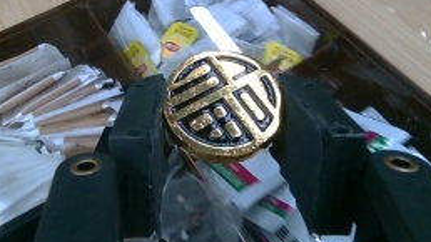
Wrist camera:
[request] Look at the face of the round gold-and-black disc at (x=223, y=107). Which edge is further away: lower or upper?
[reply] Upper.
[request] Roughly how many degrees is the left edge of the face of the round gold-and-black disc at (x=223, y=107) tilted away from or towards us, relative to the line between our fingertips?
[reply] 5° away.
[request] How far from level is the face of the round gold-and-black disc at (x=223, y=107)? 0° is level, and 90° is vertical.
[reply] 2°.
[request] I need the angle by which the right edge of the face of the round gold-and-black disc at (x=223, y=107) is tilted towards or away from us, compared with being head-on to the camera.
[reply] 0°.
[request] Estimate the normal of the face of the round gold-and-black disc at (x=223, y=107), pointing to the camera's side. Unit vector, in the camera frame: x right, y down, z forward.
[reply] (-0.02, -0.46, -0.89)
